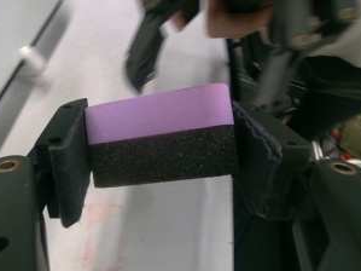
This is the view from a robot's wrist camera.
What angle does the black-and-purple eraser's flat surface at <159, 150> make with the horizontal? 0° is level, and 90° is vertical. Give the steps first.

Normal (right, down, forward): [0.04, 0.24, -0.97]
Up: [0.38, -0.52, -0.76]
Result: 51 degrees

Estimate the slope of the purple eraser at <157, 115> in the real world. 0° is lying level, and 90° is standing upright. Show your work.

Ends: right <231, 104>; left <85, 127>
Axis, left to right (right, down, forward): [0.99, -0.14, 0.01]
Up: [0.38, -0.52, -0.76]
Result: 27 degrees

